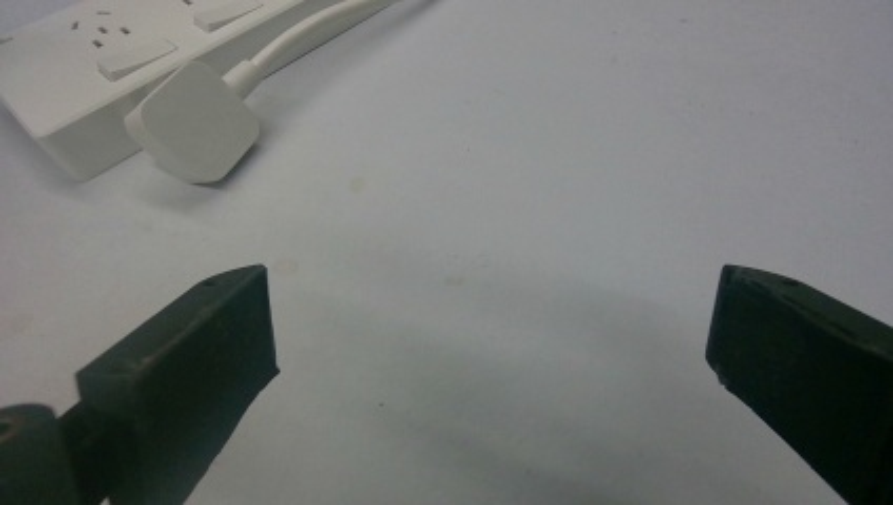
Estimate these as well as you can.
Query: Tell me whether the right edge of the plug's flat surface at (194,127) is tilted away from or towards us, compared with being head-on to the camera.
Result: Away
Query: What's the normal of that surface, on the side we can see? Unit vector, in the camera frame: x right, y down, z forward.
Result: [0.70, 0.06, -0.71]
